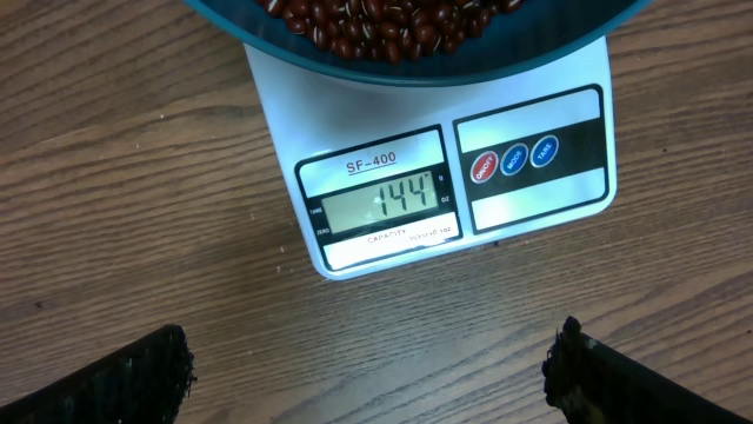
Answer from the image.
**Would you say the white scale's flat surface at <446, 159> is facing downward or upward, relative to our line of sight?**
Downward.

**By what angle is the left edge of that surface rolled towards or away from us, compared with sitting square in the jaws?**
Towards us by 3°.

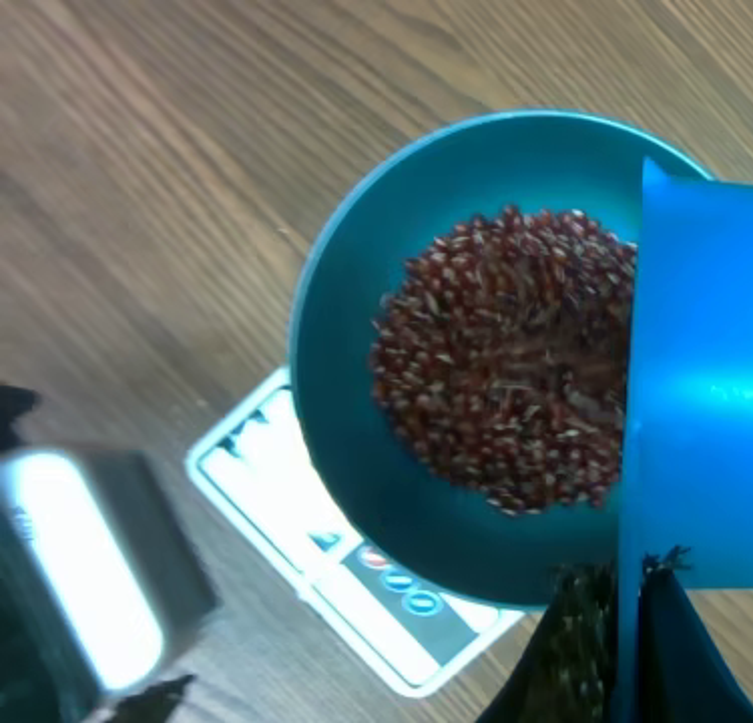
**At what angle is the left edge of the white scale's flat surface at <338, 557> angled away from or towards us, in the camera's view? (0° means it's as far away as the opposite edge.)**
Away from us by 23°.

